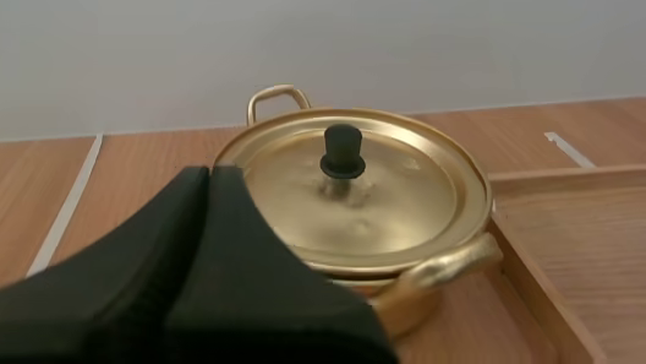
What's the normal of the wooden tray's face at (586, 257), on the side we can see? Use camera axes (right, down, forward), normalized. x=0.00, y=-0.81, z=-0.59
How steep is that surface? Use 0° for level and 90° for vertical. 0 degrees.
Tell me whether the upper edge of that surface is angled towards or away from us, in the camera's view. Away from us.
